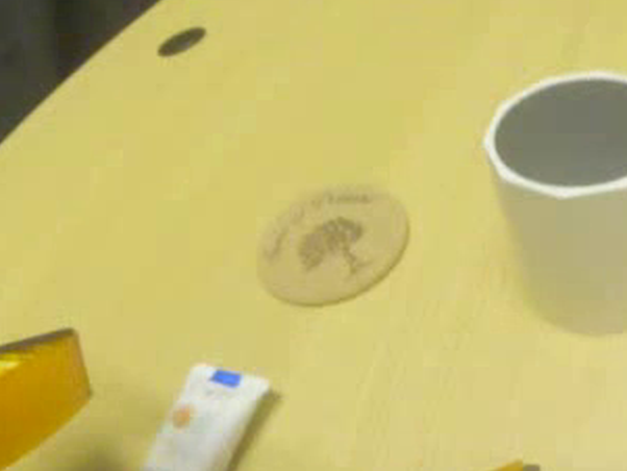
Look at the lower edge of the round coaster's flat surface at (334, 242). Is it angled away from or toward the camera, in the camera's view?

toward

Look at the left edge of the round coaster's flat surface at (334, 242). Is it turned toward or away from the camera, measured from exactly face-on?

away

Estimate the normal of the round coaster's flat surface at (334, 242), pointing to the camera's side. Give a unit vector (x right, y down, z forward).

x=-0.36, y=-0.66, z=-0.66

